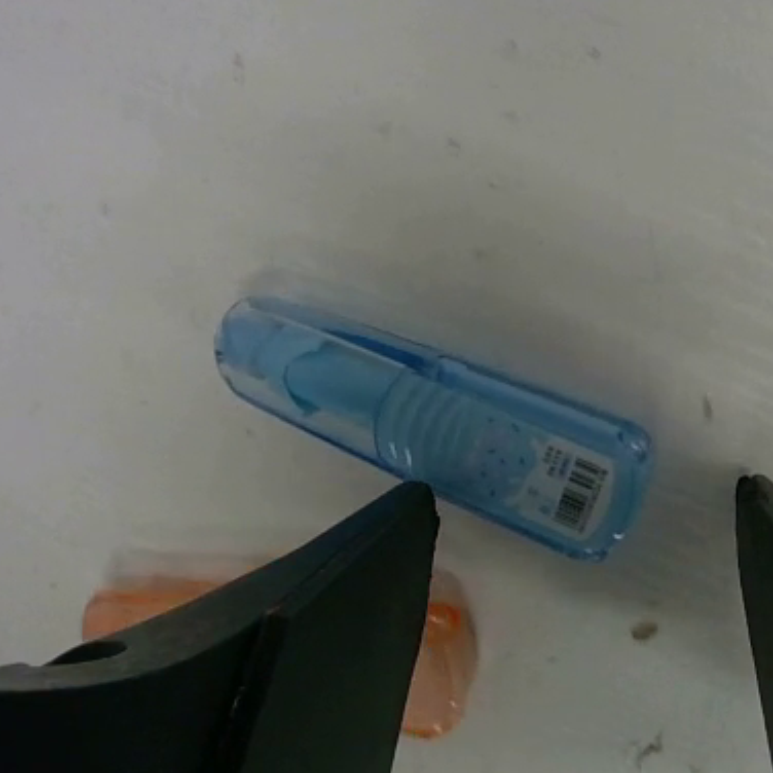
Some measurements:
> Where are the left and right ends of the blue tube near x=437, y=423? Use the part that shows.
x=217, y=327 and x=638, y=510
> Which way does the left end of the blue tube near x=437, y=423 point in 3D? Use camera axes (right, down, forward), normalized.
x=-0.86, y=-0.38, z=0.35
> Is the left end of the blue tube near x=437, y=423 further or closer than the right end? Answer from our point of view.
Further
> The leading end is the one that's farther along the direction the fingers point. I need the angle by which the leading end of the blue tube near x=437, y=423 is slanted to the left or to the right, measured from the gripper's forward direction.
68 degrees left
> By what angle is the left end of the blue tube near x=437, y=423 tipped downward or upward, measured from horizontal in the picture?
24 degrees up
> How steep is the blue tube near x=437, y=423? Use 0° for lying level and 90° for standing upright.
3 degrees
